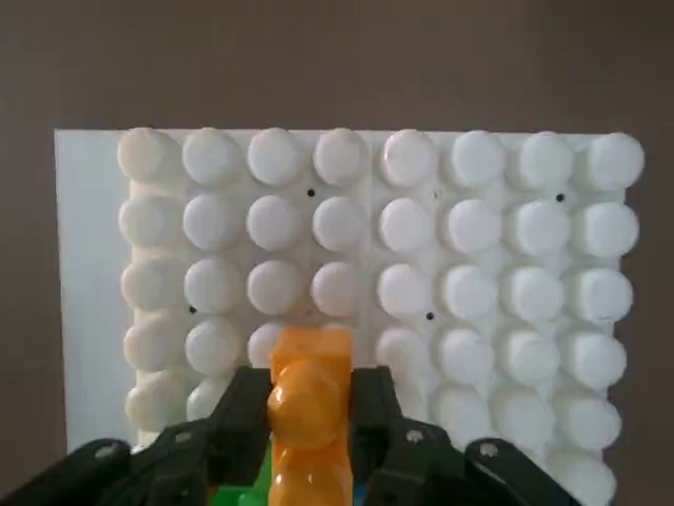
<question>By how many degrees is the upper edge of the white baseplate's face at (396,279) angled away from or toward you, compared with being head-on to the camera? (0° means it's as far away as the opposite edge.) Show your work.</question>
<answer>Normal (right, down, forward): x=-0.05, y=0.09, z=-0.99
Result: 9 deg toward</answer>
